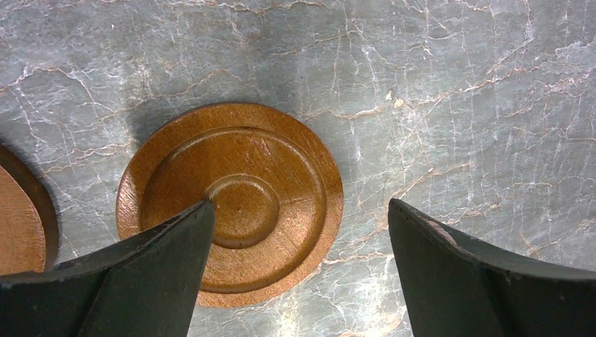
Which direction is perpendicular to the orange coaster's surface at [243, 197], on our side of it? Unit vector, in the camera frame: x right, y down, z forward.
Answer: (0.23, 0.27, -0.93)
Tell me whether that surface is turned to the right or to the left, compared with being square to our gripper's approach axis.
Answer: Right.
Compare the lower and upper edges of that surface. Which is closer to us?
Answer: Upper.
